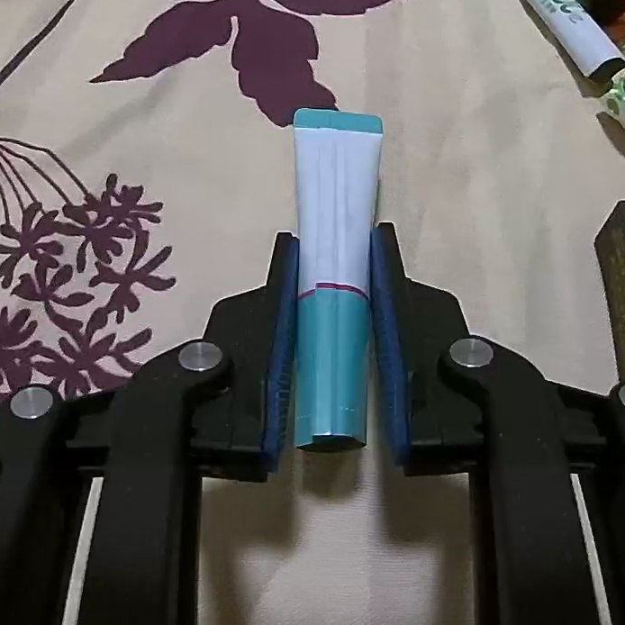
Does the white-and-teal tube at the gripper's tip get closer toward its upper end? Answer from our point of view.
Nope
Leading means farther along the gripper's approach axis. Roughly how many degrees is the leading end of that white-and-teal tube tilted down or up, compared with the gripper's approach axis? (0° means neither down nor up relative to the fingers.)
31 degrees up
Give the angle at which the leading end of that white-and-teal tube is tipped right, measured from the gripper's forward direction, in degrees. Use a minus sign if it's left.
0
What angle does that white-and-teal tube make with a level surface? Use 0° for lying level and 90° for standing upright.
1 degree
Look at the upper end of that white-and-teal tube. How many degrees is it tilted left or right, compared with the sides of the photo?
0 degrees
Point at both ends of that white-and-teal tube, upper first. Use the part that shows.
(332, 109) and (334, 451)
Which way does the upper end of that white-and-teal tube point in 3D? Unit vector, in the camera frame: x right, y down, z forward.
(0.02, -0.92, 0.40)
